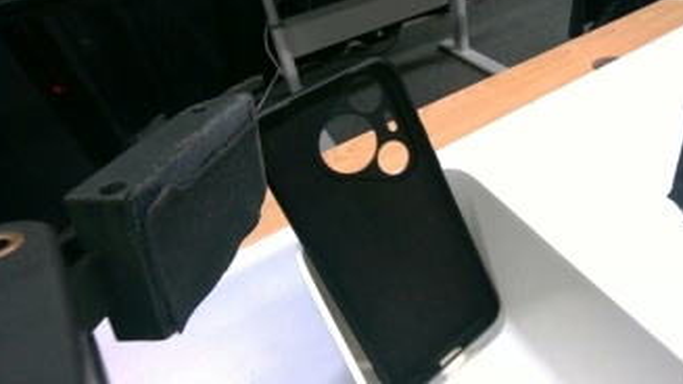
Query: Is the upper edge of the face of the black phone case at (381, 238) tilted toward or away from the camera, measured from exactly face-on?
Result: toward
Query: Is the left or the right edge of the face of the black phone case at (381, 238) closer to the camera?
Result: left
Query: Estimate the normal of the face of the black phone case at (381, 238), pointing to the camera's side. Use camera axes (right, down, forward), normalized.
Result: x=0.26, y=0.18, z=-0.95
